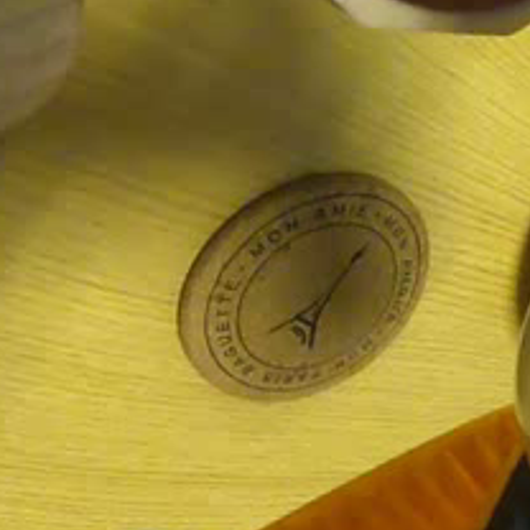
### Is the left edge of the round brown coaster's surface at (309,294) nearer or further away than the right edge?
Nearer.

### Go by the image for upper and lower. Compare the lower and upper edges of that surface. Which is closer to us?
The upper edge.

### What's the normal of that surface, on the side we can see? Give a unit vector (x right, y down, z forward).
[0.49, 0.50, -0.72]

